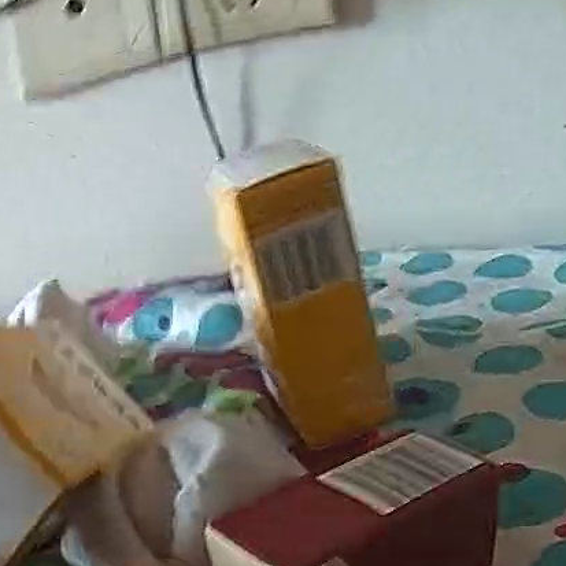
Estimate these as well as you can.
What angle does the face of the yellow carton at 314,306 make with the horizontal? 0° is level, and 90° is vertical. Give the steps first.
Normal (right, down, forward): [0.22, 0.28, -0.93]
Up: [-0.22, -0.92, -0.33]
Result: 90°
